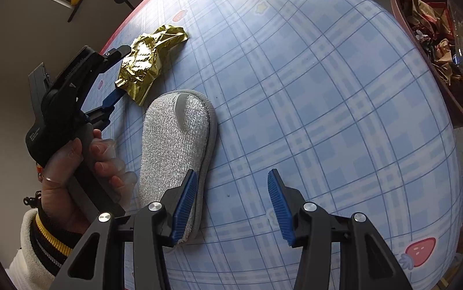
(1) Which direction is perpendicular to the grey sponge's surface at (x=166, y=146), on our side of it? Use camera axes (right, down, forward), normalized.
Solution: [-0.39, -0.06, -0.92]
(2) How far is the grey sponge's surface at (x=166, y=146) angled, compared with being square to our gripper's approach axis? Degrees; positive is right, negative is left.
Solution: -26
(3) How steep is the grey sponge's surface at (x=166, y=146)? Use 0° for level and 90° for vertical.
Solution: 5°
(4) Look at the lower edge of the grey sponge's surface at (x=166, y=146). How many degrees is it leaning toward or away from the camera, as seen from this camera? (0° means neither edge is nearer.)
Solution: toward the camera by 5°
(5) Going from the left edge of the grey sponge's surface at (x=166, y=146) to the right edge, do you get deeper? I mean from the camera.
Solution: nope
